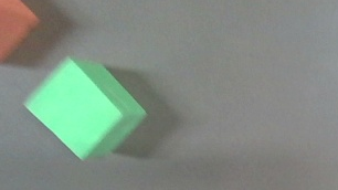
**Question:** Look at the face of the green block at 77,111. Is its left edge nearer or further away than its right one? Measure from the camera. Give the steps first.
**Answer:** Normal (right, down, forward): [-0.33, -0.03, -0.94]
Result: Further away

